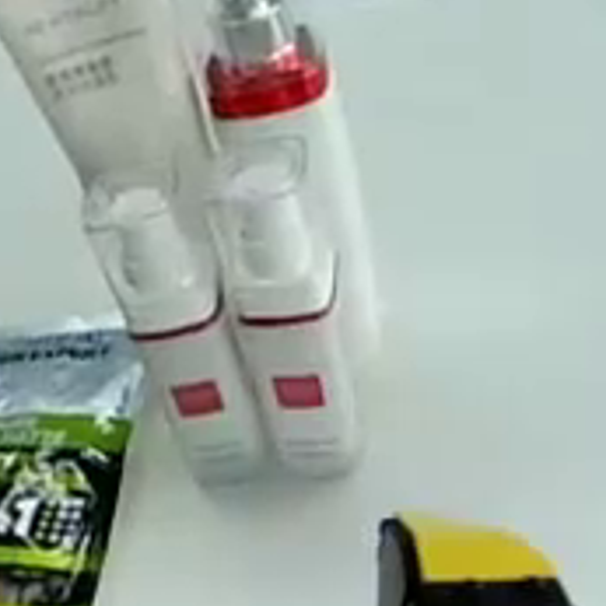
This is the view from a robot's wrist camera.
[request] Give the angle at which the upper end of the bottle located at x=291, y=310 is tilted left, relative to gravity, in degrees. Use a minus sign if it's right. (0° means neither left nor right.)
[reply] -2
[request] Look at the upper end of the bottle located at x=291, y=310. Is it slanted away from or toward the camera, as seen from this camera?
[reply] Toward the camera.
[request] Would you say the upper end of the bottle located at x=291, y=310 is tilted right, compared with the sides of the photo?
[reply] No.
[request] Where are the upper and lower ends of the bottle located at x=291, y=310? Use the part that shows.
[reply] x=250, y=144 and x=321, y=479
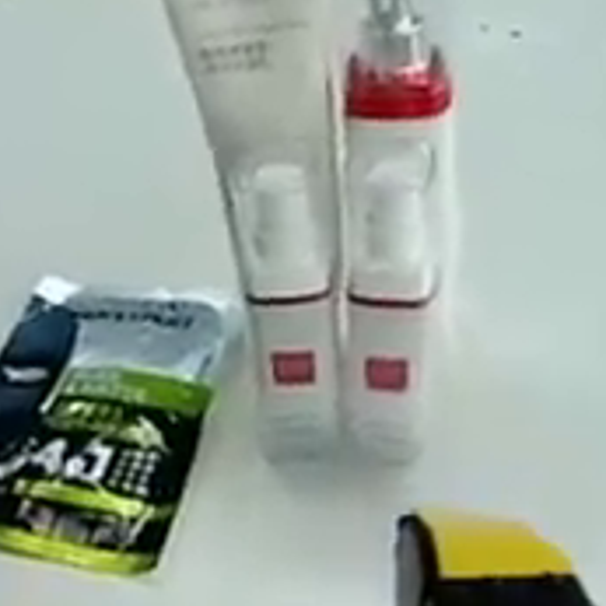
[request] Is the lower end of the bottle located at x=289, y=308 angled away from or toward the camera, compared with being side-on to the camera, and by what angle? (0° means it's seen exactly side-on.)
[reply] 36° away from the camera.
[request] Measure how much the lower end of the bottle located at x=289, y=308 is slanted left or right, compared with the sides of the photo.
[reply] 6° right.
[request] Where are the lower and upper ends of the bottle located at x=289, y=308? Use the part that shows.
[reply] x=300, y=453 and x=271, y=164
